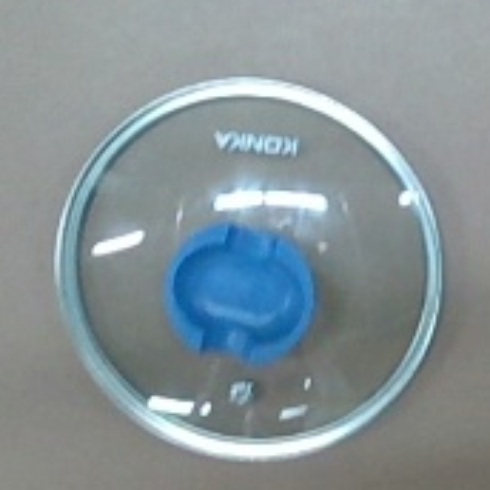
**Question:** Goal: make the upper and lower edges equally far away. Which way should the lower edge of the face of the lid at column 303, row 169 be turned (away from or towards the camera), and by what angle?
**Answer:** Turn it towards the camera by 3°.

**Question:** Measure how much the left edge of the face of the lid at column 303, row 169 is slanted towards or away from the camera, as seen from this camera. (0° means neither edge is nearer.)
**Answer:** Away by 5°.

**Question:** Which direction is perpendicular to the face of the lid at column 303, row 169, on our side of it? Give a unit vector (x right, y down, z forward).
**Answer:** x=-0.13, y=0.13, z=-0.98

